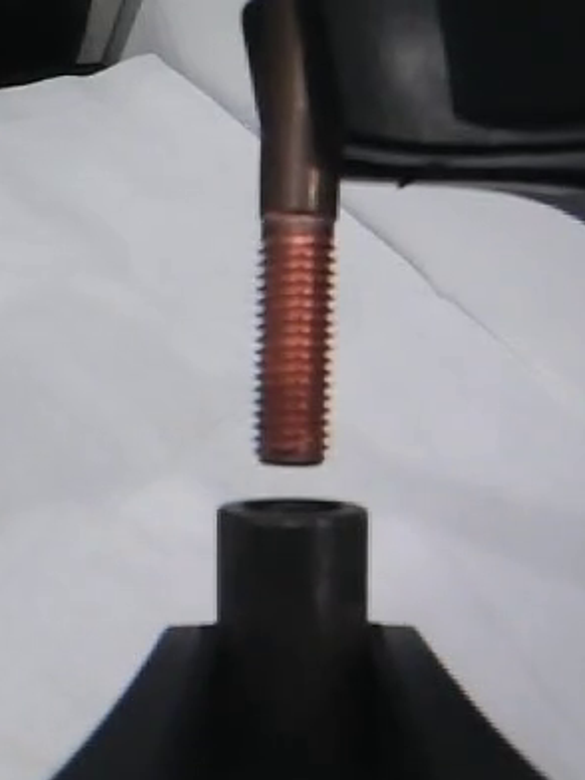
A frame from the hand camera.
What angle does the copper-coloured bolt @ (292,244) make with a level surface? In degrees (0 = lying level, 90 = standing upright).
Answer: 32 deg.
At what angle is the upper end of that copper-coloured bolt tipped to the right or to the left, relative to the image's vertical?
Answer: 1 deg to the left.
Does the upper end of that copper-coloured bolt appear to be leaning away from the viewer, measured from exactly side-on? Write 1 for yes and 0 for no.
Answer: 1
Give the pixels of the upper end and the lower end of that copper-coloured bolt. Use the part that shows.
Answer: (287,0) and (297,464)
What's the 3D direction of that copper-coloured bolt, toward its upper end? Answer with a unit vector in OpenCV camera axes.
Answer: [-0.02, -0.98, 0.21]
